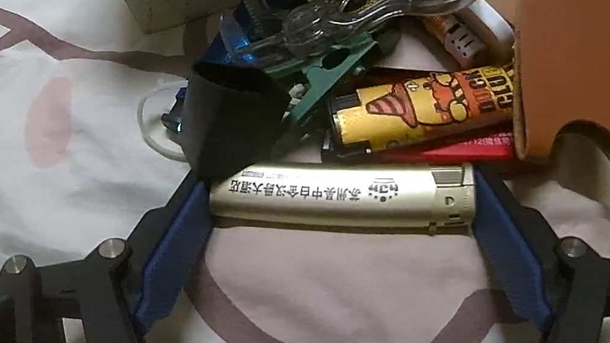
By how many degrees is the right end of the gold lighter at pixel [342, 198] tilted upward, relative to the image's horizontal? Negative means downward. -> -3
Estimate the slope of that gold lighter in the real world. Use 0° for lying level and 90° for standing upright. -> 1°
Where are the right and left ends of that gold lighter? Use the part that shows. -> [475, 199] and [210, 186]
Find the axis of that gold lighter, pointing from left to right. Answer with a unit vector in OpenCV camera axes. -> (0.99, 0.06, -0.13)
